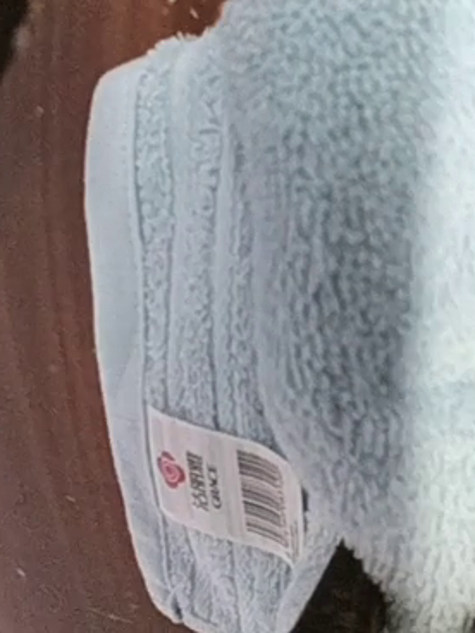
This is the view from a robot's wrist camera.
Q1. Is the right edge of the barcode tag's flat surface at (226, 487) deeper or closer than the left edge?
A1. closer

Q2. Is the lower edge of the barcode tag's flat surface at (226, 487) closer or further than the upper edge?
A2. further

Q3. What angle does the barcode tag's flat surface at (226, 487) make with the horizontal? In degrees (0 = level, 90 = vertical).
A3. 11°

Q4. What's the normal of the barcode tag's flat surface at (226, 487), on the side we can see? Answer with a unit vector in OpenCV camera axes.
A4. (-0.62, 0.22, -0.75)

